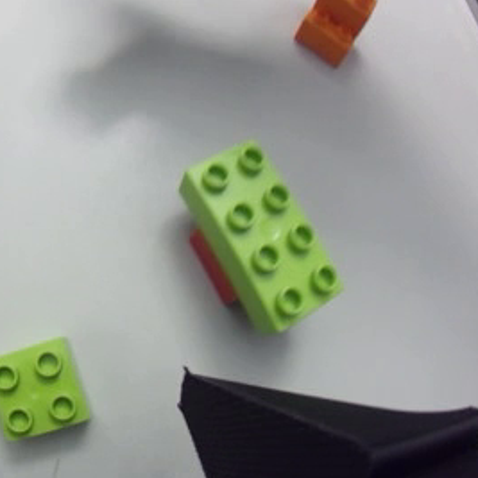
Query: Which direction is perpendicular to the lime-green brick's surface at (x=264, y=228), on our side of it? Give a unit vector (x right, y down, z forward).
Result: x=0.30, y=-0.32, z=-0.90
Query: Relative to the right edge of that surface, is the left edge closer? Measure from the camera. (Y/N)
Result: Y
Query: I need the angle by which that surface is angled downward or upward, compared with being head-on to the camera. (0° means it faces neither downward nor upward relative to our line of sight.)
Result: Up by 22 degrees.
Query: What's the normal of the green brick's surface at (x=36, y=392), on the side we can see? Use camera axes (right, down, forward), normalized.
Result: x=0.39, y=-0.30, z=-0.87
